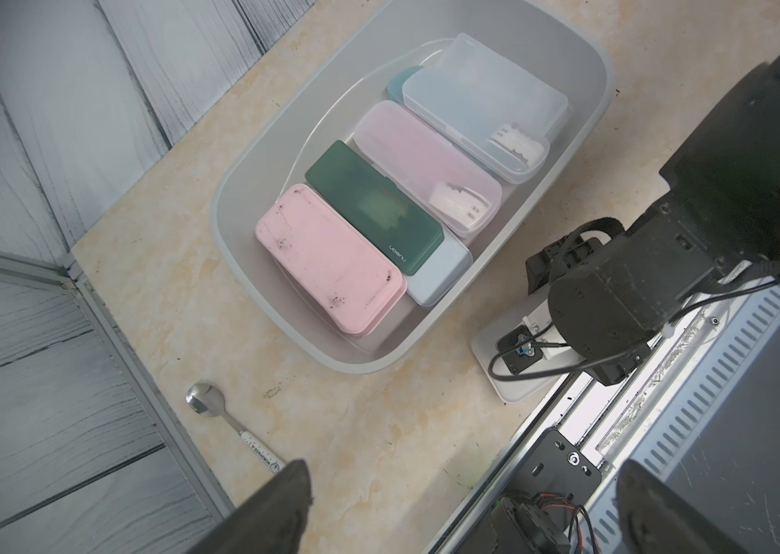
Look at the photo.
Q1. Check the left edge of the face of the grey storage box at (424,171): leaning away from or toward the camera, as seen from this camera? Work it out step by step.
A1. Normal (right, down, forward): (-0.22, -0.34, -0.91)
Result: away

